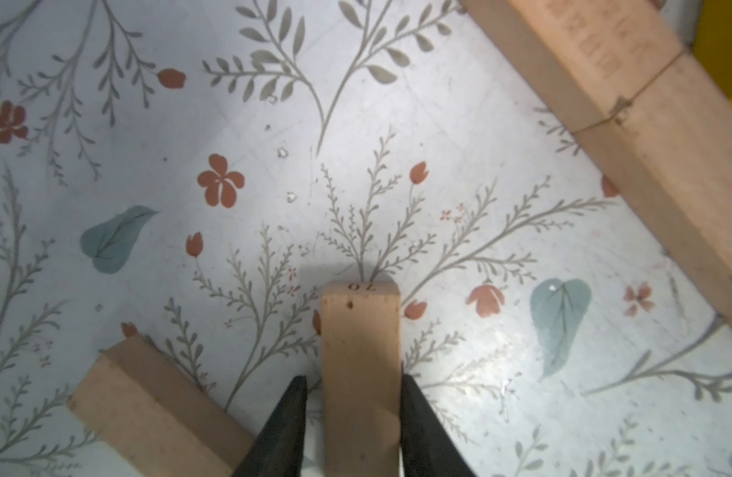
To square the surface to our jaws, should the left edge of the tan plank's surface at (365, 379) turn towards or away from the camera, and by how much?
turn it towards the camera by 2 degrees
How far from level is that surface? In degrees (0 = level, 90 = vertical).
1 degree
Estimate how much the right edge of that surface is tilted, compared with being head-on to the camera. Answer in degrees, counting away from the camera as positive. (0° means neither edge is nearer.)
0
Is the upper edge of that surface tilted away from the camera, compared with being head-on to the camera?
no
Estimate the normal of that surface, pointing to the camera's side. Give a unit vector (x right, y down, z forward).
[0.02, 0.11, -0.99]
